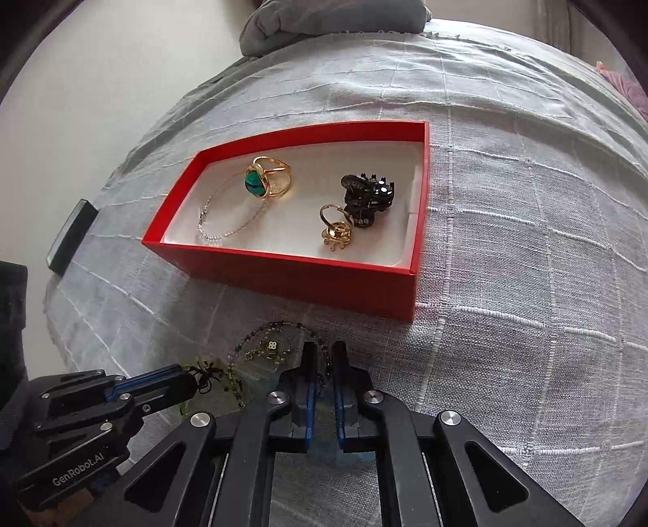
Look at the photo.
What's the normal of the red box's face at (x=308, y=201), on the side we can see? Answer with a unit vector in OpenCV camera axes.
[-0.35, -0.36, -0.86]
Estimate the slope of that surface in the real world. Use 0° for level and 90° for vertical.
7°
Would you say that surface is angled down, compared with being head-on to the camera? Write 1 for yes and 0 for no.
0
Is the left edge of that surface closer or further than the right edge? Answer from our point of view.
Further
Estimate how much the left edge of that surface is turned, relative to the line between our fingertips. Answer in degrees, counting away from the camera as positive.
21
